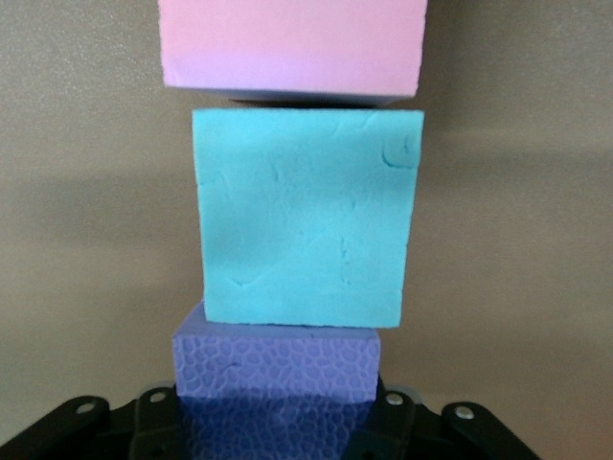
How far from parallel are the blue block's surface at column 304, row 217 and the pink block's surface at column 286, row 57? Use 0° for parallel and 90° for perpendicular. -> 2°.
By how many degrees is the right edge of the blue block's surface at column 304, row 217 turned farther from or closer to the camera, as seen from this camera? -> Closer to the camera by 3°.
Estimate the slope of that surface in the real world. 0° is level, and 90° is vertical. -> 0°.
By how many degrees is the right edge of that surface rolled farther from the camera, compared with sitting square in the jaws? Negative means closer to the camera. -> -2
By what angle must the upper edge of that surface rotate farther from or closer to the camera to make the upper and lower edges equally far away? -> Turn it farther from the camera by 15°.
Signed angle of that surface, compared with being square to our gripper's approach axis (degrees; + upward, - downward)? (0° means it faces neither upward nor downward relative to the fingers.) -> -13
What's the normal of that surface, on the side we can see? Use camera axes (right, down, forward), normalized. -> x=-0.04, y=0.30, z=-0.95
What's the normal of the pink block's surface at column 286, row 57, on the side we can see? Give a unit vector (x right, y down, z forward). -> x=-0.03, y=0.26, z=-0.96
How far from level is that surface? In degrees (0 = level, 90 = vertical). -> 2°.
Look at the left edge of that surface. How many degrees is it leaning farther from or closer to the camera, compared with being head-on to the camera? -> Farther from the camera by 5°.
